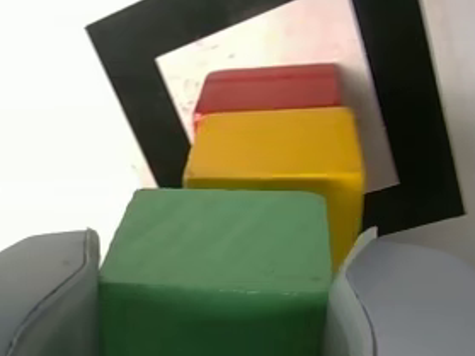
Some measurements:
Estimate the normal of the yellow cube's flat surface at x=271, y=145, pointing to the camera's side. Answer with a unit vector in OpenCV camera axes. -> (-0.06, -0.88, -0.47)
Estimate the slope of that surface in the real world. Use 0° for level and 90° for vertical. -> 87 degrees
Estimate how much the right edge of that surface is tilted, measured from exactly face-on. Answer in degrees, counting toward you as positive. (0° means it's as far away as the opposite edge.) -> 5
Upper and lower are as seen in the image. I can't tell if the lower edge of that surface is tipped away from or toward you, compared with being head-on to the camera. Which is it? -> toward
